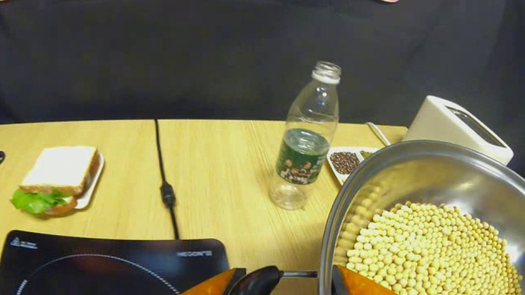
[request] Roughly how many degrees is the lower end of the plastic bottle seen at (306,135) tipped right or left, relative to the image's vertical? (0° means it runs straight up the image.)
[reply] 17° left
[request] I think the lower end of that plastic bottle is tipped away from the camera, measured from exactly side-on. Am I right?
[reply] yep
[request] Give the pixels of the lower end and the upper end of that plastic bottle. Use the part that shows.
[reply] (283,208) and (328,62)
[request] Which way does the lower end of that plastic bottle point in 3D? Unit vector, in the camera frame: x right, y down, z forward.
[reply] (-0.18, 0.88, 0.45)
